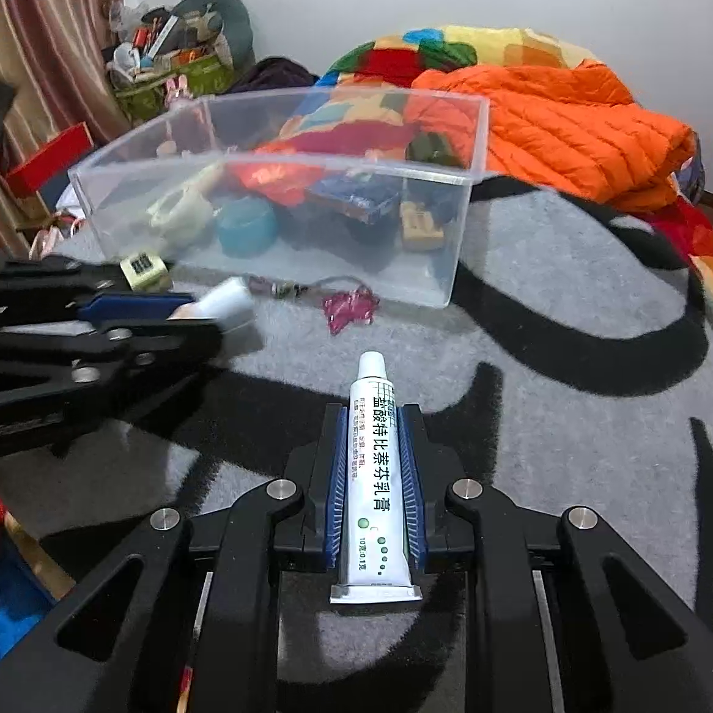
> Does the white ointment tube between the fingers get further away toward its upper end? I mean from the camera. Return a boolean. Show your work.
Ends: upper (366,352); lower (378,604)
Axis, lower to upper (right, down, forward): (-0.01, -0.65, 0.76)
Result: True
